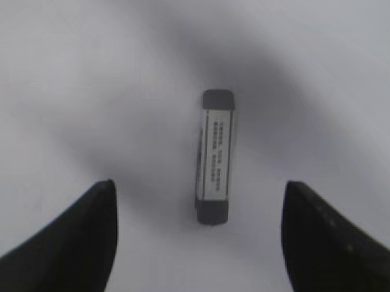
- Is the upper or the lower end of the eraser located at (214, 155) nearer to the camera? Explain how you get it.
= Ends: lower (209, 225); upper (220, 89)
Axis, upper to lower (right, down, forward): (-0.07, 0.98, 0.21)
Result: Upper.
